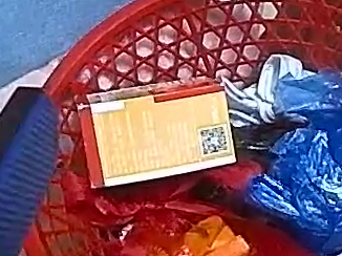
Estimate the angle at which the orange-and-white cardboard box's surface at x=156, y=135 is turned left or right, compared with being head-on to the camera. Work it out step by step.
Normal (right, down, forward): [0.17, 0.18, -0.97]
Result: 9 degrees right
